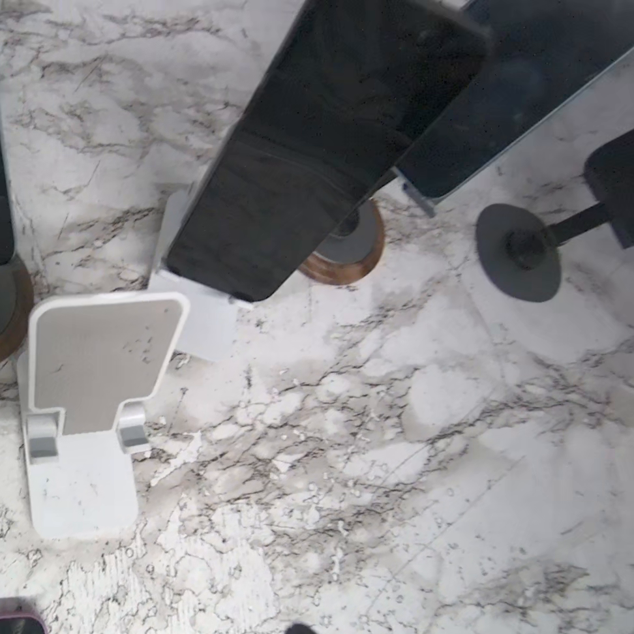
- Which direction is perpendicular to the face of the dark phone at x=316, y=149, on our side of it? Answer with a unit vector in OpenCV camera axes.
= [0.08, 0.77, -0.64]
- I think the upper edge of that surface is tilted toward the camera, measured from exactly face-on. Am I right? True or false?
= True
